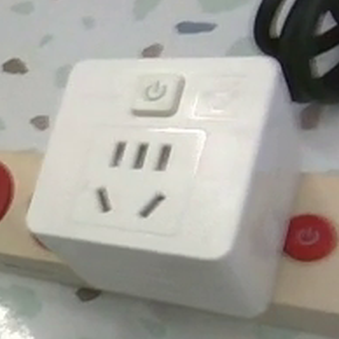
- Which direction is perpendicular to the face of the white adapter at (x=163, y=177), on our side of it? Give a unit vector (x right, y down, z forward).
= x=-0.24, y=-0.41, z=-0.88
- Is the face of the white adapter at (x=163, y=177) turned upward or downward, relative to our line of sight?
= Up.
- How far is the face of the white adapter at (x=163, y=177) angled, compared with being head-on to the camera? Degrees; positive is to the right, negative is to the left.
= -16
